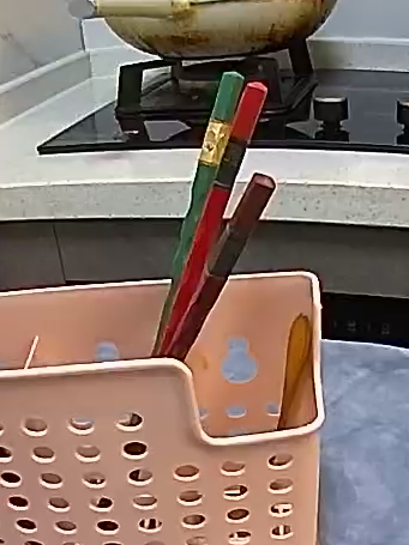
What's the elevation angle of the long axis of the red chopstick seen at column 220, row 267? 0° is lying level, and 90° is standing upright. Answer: 62 degrees.
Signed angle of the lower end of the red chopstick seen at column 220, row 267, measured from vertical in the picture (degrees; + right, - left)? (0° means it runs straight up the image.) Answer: -27
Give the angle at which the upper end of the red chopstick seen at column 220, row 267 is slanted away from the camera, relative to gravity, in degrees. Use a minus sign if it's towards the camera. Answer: -14
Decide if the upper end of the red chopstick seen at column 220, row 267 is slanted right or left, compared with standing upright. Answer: Right.
